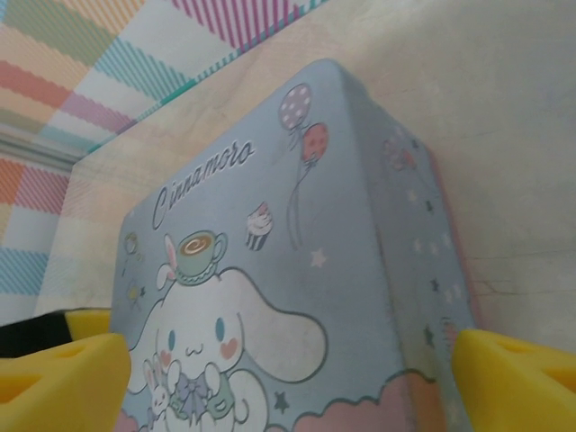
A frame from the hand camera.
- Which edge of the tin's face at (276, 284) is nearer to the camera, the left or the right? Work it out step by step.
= Normal (right, down, forward): [-0.70, -0.22, -0.68]
Result: right
